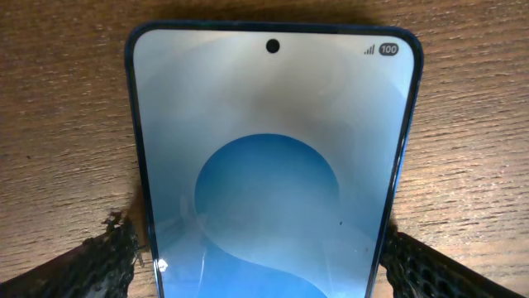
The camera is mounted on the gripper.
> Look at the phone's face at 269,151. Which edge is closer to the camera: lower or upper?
The upper edge
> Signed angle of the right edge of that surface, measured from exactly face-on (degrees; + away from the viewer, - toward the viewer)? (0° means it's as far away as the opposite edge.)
0
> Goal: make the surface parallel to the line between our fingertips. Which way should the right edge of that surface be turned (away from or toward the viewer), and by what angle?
0 degrees
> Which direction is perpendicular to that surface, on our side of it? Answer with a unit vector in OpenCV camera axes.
(-0.01, 0.33, -0.94)
